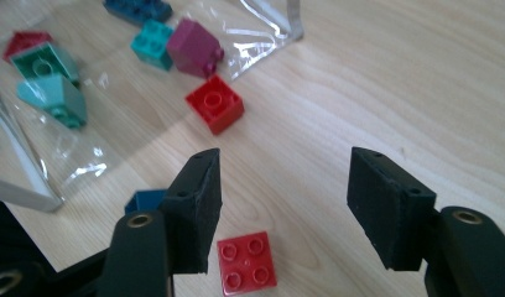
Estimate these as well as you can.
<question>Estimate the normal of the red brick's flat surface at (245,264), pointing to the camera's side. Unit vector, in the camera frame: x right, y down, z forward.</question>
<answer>[-0.07, -0.36, -0.93]</answer>
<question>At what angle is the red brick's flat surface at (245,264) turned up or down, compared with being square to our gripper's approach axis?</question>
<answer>39 degrees up.</answer>
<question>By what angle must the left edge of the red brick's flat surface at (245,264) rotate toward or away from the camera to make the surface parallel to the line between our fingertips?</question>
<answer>Turn it 3 degrees toward the camera.</answer>
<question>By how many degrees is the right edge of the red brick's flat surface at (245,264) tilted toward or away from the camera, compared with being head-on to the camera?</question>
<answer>5 degrees toward.</answer>
